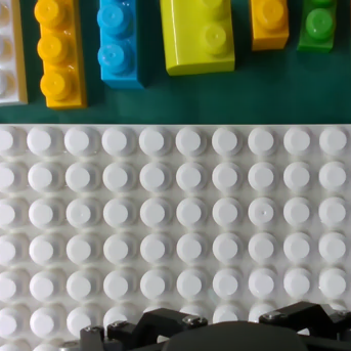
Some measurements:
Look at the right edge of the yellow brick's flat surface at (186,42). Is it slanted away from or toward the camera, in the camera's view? toward the camera
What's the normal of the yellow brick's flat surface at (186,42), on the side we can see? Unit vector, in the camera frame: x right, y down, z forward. (-0.29, 0.02, -0.96)
